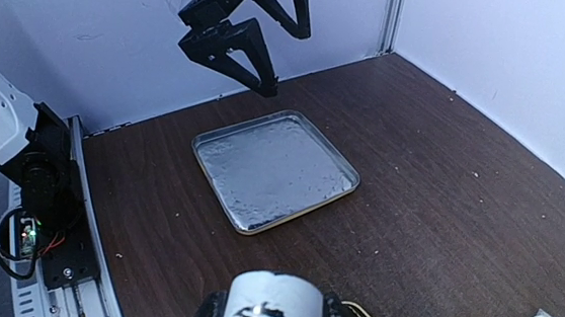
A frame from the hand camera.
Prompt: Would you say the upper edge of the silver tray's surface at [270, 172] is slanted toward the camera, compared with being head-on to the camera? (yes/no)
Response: No

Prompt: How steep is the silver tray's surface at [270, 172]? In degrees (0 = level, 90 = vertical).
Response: 0 degrees

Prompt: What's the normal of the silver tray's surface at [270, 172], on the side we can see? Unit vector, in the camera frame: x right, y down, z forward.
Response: (0.07, -0.71, -0.70)

